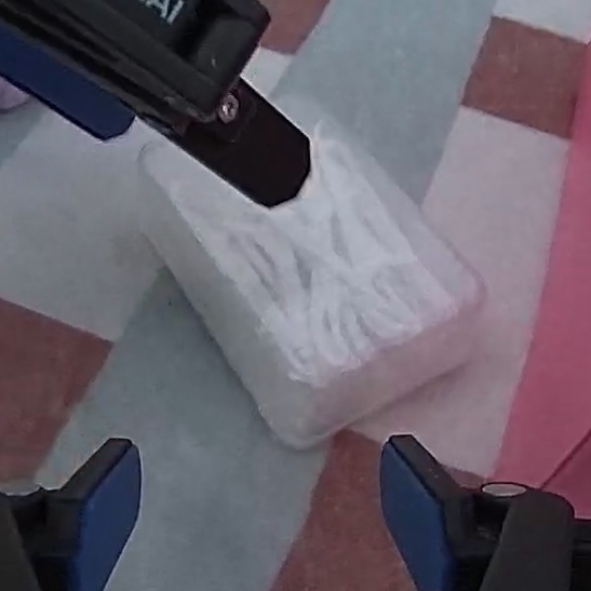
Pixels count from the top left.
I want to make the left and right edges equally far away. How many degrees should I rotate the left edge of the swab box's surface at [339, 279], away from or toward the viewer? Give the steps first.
Normal (right, down, forward): x=0.07, y=-0.53, z=-0.84
Result: Turn it away from the viewer by 8°.
